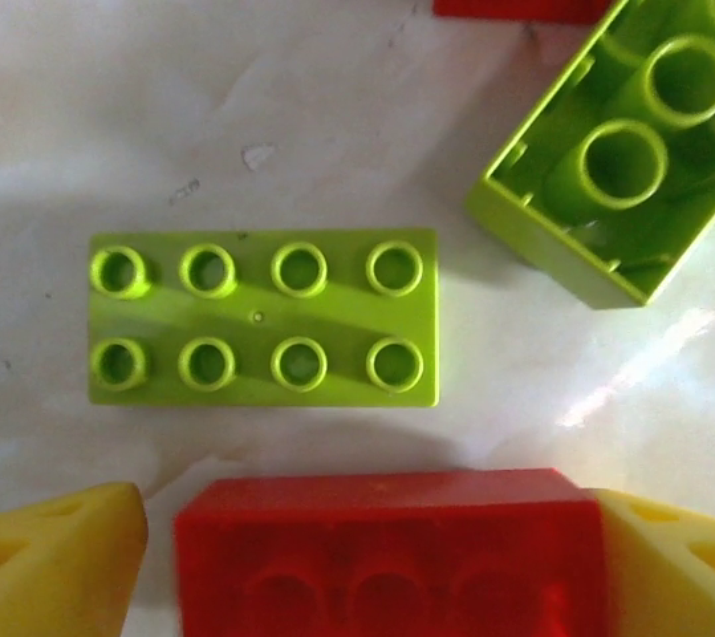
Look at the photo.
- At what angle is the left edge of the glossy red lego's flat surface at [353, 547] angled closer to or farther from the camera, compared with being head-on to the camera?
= 3° farther from the camera
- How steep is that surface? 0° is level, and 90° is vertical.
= 2°
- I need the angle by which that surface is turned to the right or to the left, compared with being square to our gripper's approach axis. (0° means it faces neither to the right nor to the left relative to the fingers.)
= 3° to the left
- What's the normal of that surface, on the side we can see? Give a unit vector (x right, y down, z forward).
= x=-0.05, y=-0.05, z=-1.00
